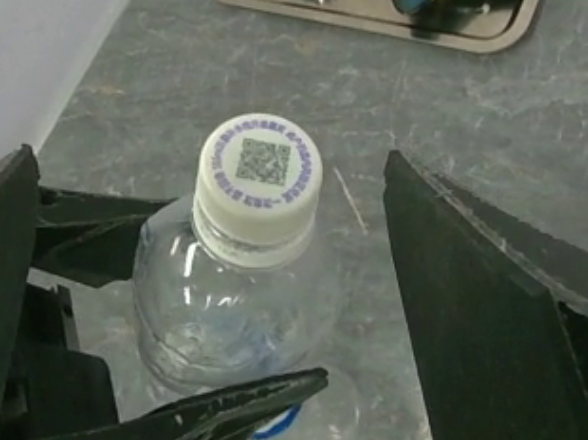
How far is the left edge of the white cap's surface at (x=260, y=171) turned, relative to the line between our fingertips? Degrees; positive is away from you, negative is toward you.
2
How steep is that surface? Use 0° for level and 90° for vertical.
27 degrees
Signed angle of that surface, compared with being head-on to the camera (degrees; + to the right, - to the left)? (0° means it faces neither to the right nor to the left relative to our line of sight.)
1
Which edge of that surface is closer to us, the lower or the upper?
The lower edge
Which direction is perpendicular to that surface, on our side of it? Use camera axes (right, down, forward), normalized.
x=0.05, y=-0.44, z=-0.89
